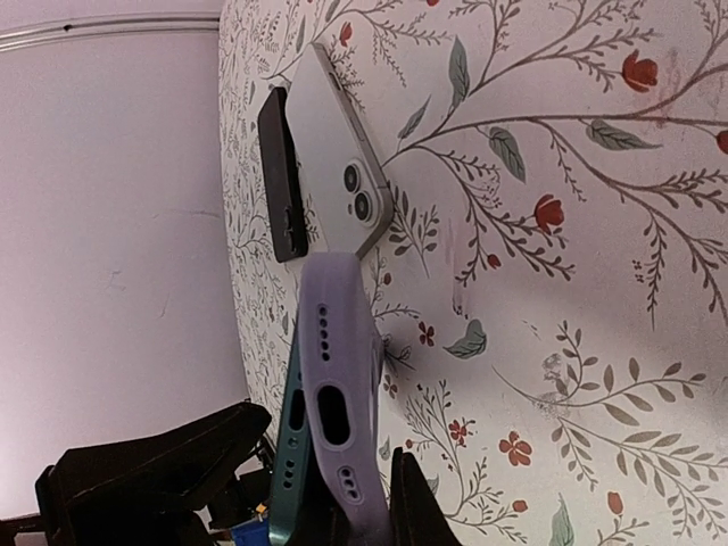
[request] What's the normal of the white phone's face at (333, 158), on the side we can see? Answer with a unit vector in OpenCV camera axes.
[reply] x=-0.87, y=0.15, z=-0.48
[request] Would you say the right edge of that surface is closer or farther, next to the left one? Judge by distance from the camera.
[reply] closer
